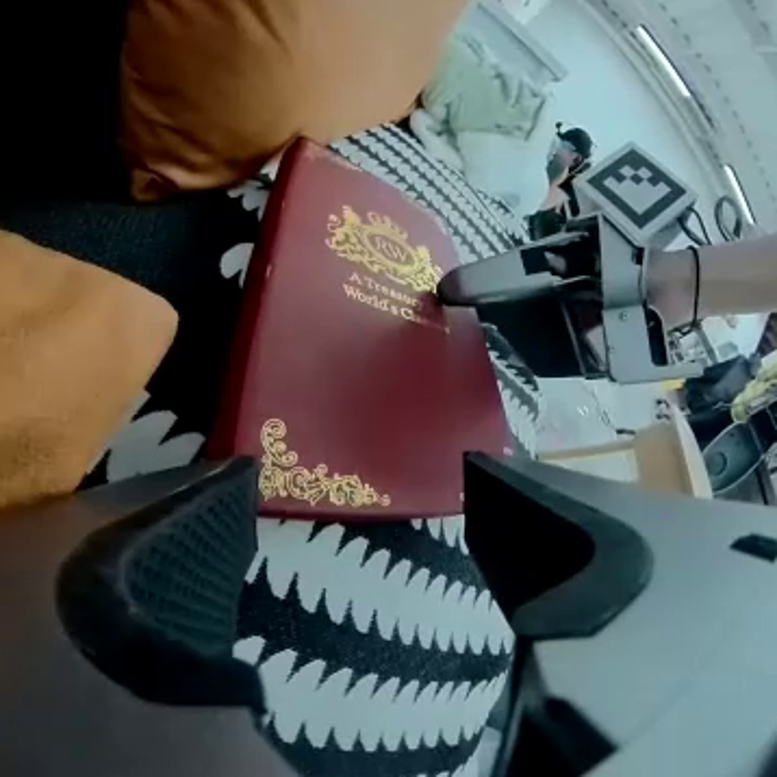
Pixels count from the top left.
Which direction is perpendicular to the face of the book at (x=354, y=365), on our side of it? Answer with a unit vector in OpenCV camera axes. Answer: x=0.61, y=-0.30, z=-0.73
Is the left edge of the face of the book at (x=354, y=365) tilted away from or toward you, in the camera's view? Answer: Toward me.
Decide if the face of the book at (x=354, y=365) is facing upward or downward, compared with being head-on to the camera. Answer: Upward.
